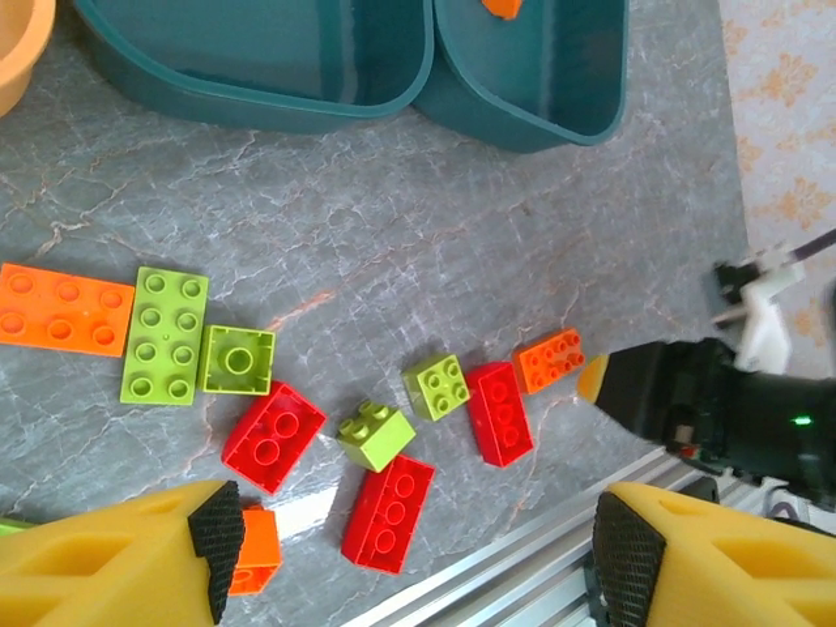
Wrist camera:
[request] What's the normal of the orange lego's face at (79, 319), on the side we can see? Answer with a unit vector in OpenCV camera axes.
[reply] x=0.56, y=-0.07, z=-0.83
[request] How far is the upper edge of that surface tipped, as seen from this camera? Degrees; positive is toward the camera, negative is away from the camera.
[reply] -4
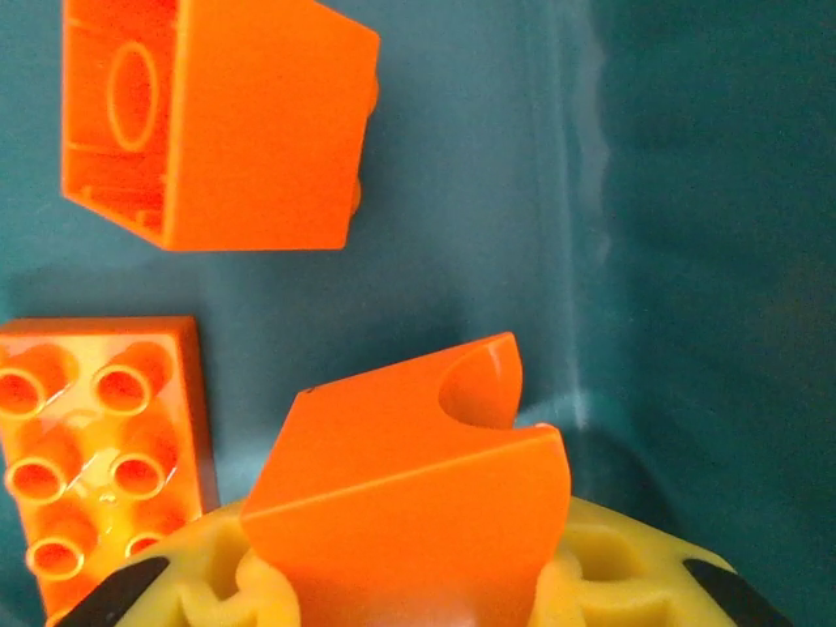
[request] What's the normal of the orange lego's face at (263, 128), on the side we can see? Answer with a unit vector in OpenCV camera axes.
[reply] x=0.69, y=0.36, z=-0.63
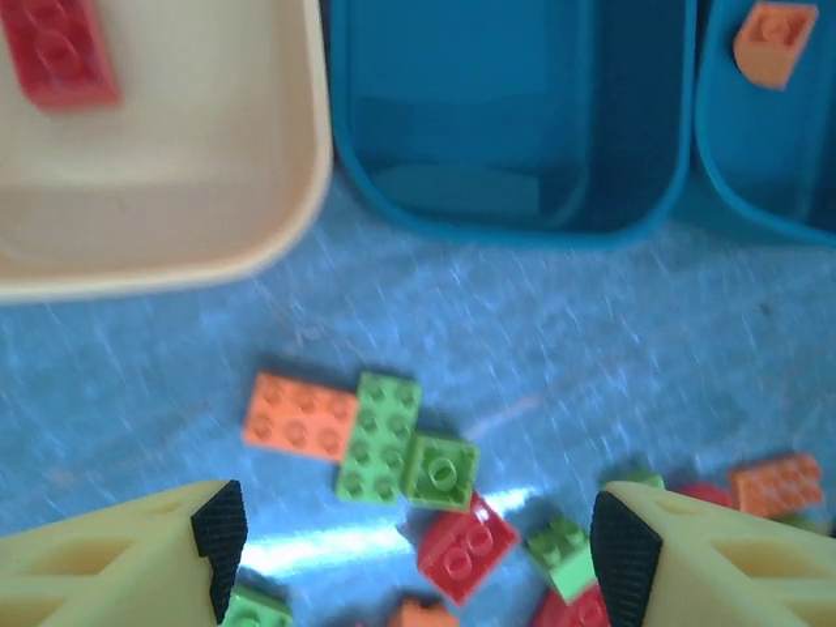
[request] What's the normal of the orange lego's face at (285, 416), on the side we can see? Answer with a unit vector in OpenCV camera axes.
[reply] x=0.29, y=0.00, z=-0.96
